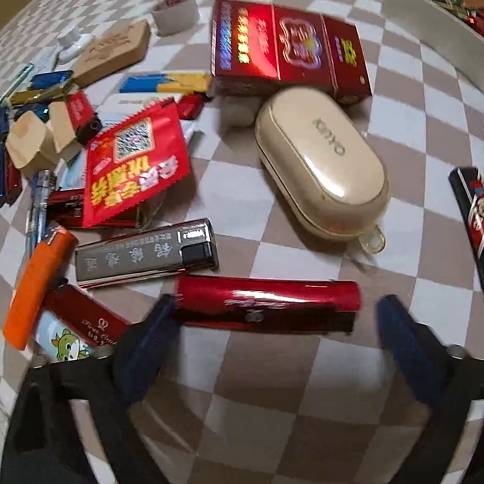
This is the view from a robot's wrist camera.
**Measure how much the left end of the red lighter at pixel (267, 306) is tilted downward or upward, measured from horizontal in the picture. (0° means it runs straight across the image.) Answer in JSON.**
{"direction": "up", "degrees": 4}

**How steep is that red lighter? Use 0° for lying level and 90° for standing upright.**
1°.

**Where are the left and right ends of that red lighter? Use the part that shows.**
(175, 296) and (360, 309)

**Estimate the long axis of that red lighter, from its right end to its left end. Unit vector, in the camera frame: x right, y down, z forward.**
[-0.99, -0.07, 0.14]

